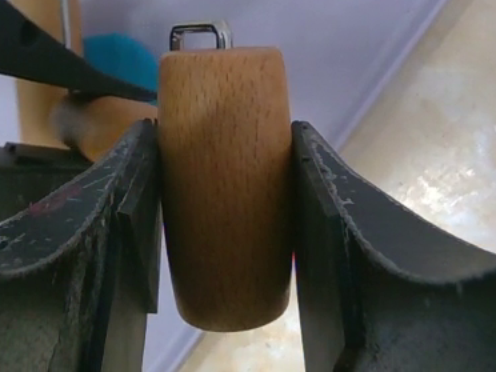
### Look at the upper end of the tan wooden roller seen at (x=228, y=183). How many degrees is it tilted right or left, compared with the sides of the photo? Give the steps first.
Ends: upper (x=221, y=48); lower (x=236, y=330)
Result: Left by 3 deg

